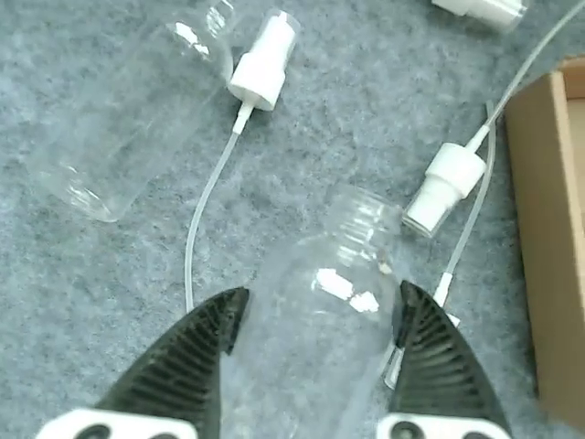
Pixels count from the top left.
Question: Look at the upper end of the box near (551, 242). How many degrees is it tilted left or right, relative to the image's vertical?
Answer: 3 degrees left.

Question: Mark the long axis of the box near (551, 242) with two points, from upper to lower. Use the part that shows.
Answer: (539, 65) and (560, 428)

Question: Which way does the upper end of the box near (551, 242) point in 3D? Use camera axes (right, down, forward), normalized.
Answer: x=-0.05, y=-1.00, z=0.02

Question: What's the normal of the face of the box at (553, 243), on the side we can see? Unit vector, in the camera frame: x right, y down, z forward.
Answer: x=-1.00, y=0.07, z=-0.01

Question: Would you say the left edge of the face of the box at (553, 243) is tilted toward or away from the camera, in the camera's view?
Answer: Away from the camera.

